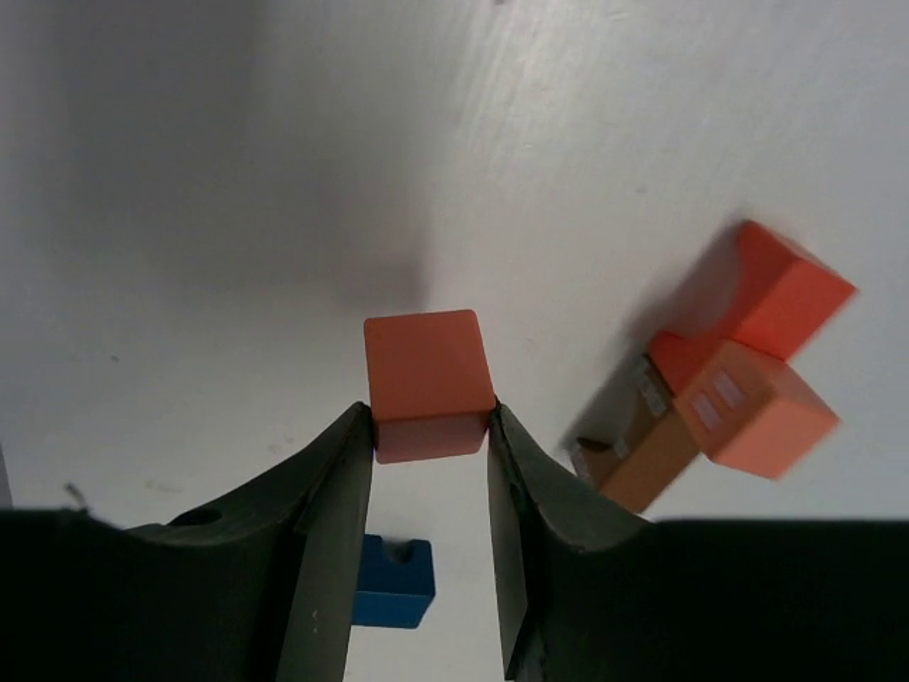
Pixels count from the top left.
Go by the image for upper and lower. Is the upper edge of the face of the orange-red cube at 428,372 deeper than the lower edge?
yes
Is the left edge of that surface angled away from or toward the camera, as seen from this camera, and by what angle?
3 degrees toward
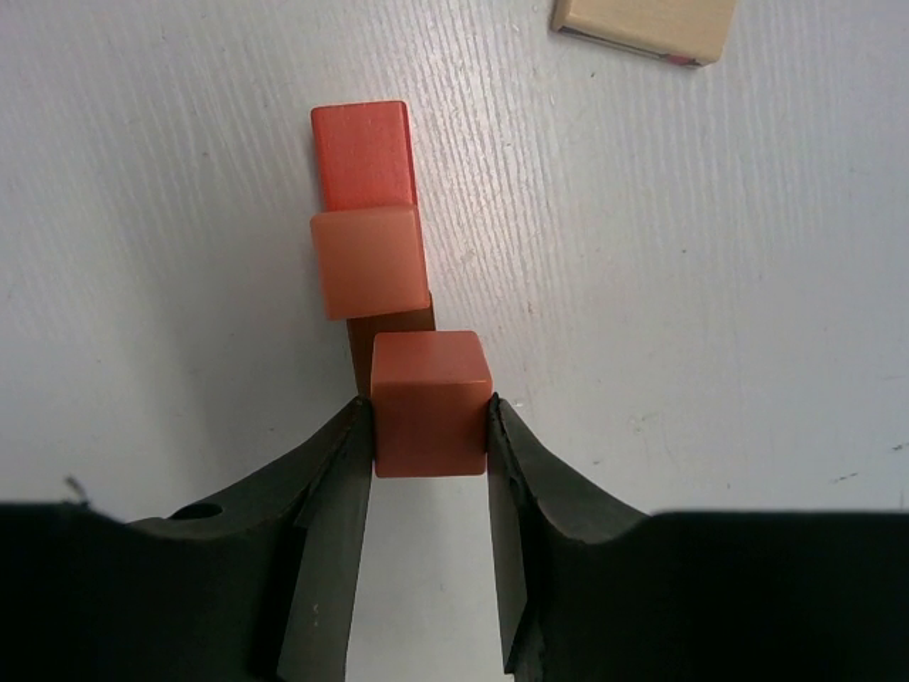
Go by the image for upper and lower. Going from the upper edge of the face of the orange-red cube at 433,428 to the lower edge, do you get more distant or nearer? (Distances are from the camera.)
more distant
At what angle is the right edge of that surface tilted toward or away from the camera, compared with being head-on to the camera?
6 degrees away
